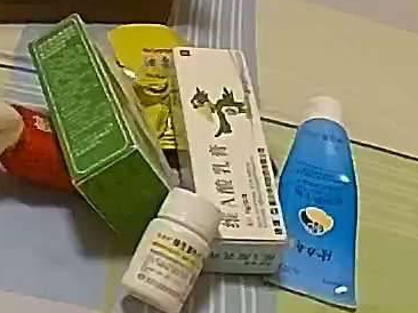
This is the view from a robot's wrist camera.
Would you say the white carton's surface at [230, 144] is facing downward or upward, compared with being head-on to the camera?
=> up
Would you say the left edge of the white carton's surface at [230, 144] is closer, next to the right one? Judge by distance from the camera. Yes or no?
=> yes
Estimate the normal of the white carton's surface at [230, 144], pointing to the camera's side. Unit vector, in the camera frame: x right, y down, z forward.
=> x=0.18, y=-0.67, z=-0.72
